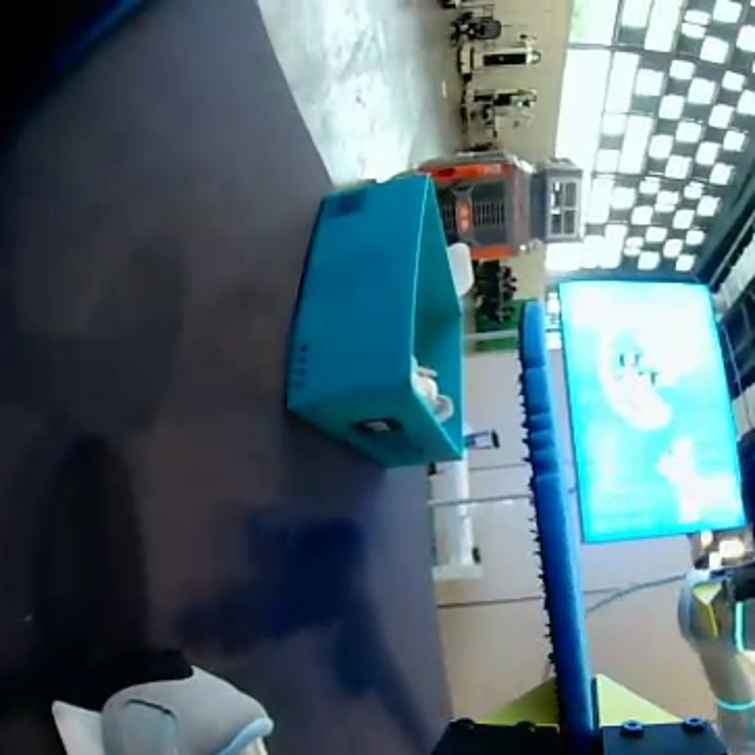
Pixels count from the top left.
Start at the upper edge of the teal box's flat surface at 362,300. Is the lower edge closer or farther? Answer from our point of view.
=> Closer
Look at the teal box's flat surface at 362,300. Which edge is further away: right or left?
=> The left edge
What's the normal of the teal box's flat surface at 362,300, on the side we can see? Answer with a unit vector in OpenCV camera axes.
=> x=-0.34, y=-0.35, z=-0.87
